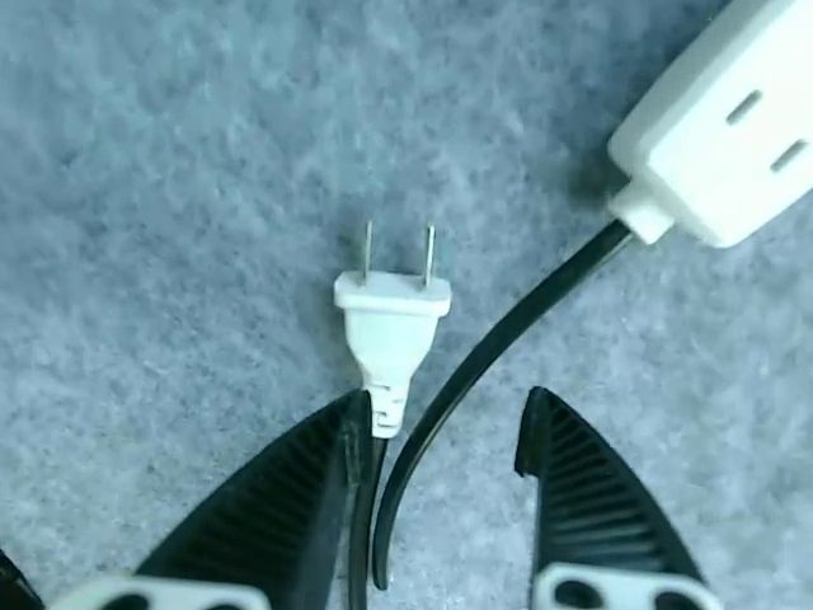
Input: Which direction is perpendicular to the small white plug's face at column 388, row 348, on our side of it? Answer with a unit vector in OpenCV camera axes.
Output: [-0.02, 0.41, -0.91]
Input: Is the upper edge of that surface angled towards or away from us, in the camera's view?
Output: Towards us.
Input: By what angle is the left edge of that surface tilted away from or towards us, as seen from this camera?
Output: 3° away from us.
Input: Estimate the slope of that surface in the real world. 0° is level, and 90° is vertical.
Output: 1°.
